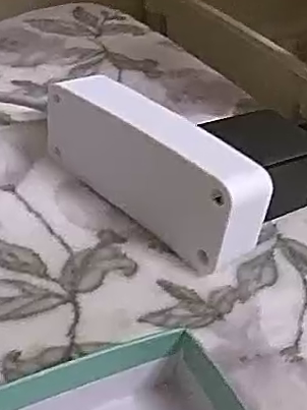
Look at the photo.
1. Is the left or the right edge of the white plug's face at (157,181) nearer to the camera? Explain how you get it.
Normal (right, down, forward): [-0.70, 0.29, -0.65]
Result: Right
